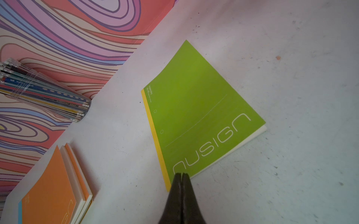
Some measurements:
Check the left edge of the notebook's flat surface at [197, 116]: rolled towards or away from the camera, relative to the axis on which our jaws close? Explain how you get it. Normal (right, down, forward): x=-0.49, y=-0.41, z=-0.77
Line between the fingertips: x=1.00, y=0.00, z=-0.01
Result: Away from the camera.
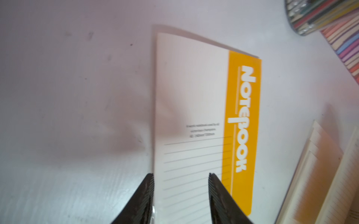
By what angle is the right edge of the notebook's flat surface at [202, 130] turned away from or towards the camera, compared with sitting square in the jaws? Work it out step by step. Normal (right, down, forward): x=0.39, y=0.09, z=-0.92
Line between the fingertips: x=1.00, y=0.00, z=-0.01
Result: 23° away from the camera.
